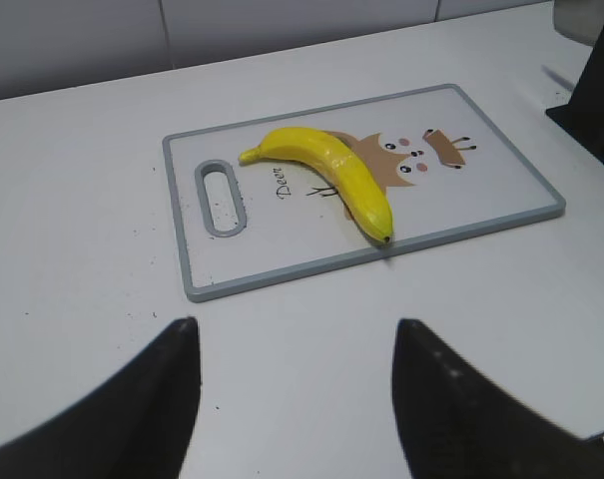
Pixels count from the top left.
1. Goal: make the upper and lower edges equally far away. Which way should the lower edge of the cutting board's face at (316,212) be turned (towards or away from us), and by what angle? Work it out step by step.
Normal (right, down, forward): (0.00, -0.65, -0.76)
Result: Turn it 44° away from us
